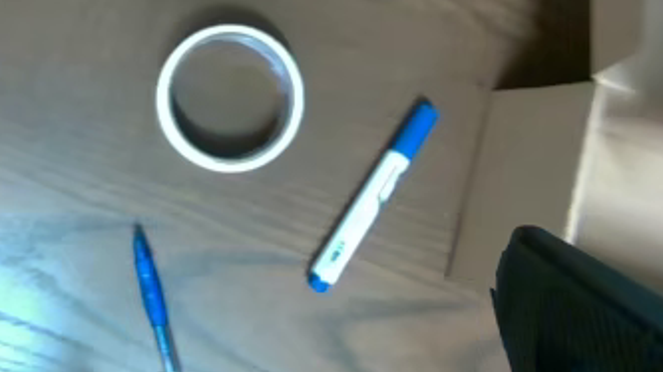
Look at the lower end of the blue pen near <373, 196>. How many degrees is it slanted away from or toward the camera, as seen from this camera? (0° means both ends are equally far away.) toward by 7 degrees
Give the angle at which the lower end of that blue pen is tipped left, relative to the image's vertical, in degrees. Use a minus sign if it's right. 33
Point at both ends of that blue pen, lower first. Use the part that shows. <313, 289> and <432, 104>
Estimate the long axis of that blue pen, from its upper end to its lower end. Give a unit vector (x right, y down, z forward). [-0.56, 0.83, -0.10]
